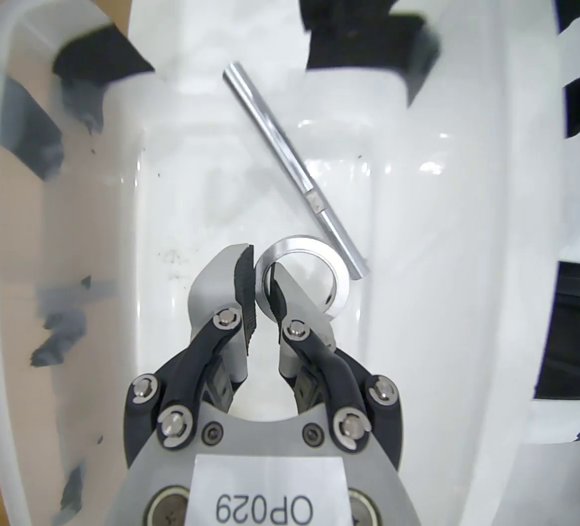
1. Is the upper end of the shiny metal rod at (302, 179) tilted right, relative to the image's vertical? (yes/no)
no
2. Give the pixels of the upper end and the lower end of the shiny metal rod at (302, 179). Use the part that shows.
(228, 66) and (363, 277)
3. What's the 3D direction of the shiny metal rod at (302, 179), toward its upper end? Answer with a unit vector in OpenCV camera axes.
(-0.54, -0.83, -0.13)
